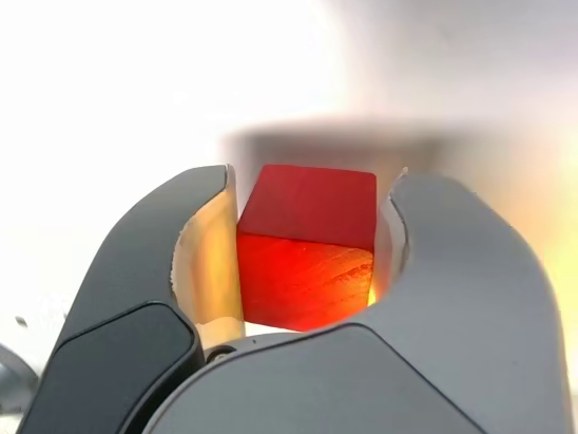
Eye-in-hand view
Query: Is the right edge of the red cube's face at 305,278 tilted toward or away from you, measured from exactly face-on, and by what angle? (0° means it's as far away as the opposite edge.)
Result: 8° toward
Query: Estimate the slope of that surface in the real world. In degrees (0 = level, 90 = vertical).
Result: 7°
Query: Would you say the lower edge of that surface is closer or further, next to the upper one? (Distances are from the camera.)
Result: further
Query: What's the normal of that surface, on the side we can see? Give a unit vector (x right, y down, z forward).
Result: [-0.14, 0.48, -0.87]
